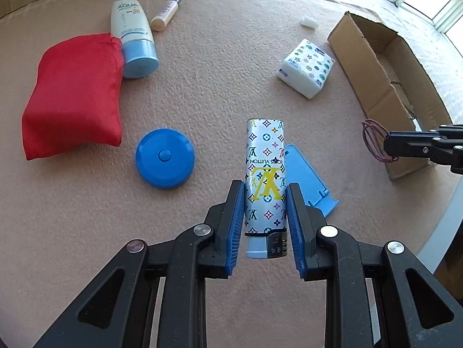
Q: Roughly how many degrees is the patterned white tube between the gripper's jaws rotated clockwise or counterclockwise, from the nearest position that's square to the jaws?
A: 2 degrees CCW
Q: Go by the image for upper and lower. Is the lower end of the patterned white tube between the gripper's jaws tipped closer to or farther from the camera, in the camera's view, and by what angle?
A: 12 degrees closer
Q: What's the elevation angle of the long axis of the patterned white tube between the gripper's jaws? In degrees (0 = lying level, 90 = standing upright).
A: 2 degrees
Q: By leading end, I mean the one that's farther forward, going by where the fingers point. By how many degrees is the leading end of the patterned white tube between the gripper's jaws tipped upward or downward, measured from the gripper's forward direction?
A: 48 degrees up
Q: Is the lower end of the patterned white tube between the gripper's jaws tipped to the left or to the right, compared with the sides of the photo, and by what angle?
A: 1 degree right
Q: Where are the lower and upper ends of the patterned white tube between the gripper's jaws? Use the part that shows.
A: (x=267, y=258) and (x=264, y=119)
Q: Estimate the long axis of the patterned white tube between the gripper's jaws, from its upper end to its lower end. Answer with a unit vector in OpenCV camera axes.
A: (-0.03, 0.97, -0.25)
